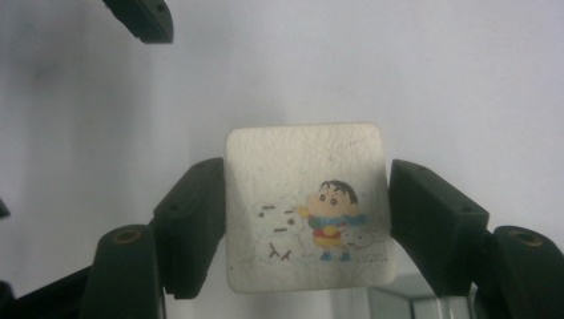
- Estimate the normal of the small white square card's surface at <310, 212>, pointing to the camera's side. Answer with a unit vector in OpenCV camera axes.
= x=0.08, y=-0.13, z=-0.99
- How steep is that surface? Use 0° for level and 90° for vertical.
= 11 degrees
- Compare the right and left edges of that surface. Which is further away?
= the right edge
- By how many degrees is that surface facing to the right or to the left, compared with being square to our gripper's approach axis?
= 4 degrees to the right
